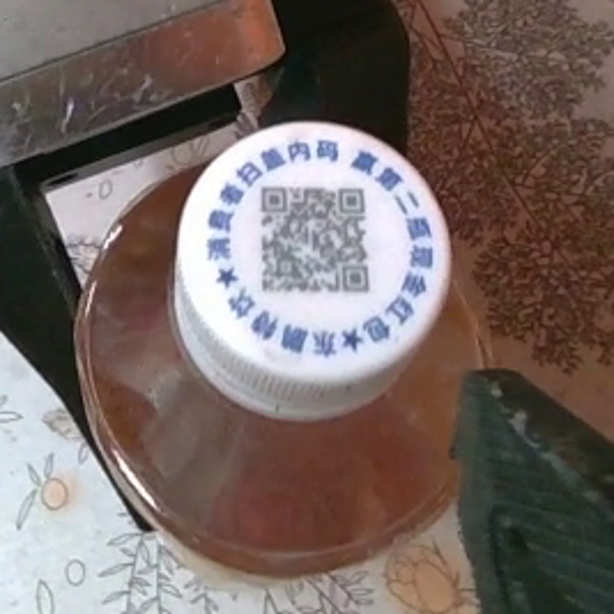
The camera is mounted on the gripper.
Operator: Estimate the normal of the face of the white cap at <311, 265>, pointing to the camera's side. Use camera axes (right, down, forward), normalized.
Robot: x=0.12, y=-0.20, z=-0.97
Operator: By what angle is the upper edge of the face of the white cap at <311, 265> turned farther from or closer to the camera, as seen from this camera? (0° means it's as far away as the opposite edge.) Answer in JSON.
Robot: {"direction": "farther", "degrees": 14}
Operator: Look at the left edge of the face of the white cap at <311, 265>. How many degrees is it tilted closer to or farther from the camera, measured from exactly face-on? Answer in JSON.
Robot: {"direction": "closer", "degrees": 7}
